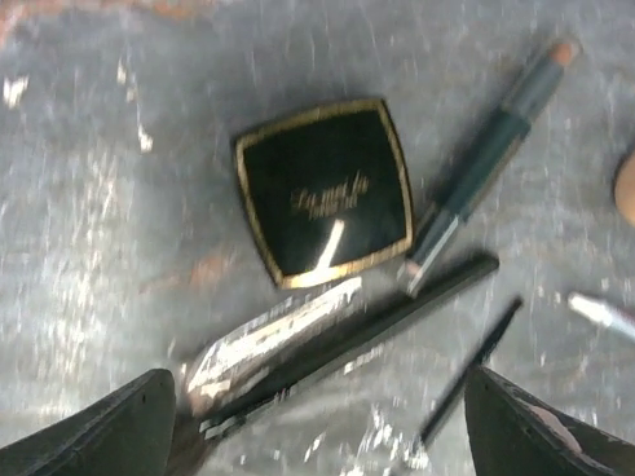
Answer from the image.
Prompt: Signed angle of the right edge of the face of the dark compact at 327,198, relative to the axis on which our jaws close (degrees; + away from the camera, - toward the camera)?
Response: 11

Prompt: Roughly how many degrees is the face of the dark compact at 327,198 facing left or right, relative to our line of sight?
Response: 12 degrees right

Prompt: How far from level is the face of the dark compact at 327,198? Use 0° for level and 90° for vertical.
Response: 1 degree

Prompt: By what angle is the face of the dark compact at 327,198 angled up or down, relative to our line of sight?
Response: 5 degrees down

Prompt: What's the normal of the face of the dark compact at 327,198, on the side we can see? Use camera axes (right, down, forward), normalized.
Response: [0.19, 0.16, -0.97]

